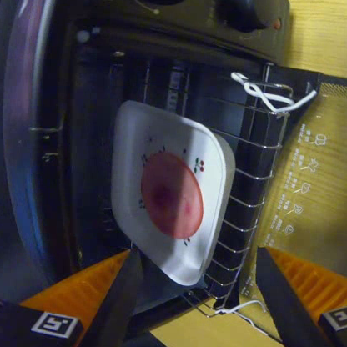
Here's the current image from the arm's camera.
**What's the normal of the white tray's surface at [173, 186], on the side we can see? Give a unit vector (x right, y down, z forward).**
[-0.75, 0.15, -0.64]

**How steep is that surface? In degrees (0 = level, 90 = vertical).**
1°

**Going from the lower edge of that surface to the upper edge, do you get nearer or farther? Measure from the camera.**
Nearer

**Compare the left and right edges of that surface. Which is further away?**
Left

